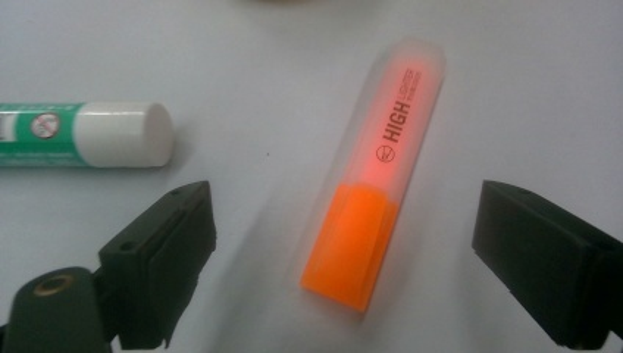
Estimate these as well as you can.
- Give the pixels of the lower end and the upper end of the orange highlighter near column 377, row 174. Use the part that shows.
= column 331, row 299 and column 424, row 42
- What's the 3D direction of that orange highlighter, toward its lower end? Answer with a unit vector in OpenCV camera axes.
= [-0.38, 0.85, -0.36]
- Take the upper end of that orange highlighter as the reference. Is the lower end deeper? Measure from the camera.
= no
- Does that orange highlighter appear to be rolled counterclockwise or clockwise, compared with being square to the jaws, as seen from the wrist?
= clockwise
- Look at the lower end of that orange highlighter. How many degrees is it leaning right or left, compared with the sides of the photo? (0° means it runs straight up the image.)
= 20° left
